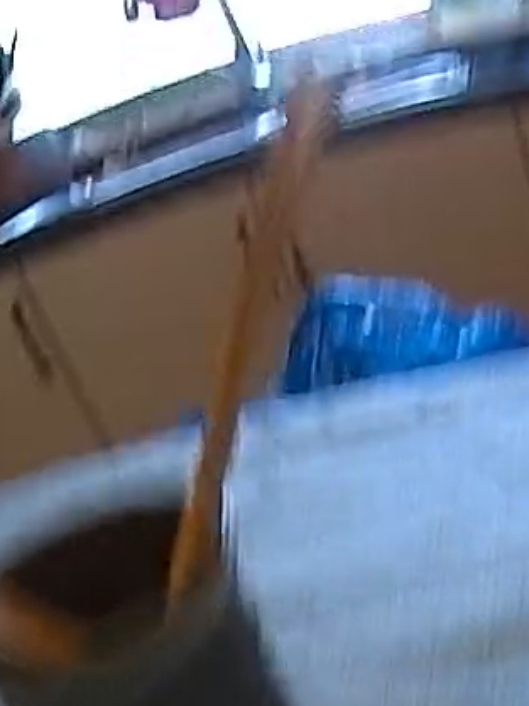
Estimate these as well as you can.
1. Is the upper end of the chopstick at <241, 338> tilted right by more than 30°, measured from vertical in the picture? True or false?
false
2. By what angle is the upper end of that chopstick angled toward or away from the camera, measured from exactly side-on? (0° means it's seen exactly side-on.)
4° toward
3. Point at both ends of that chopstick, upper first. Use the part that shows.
<310, 79> and <183, 603>
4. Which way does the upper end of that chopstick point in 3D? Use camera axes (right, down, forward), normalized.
x=0.22, y=-0.97, z=-0.08
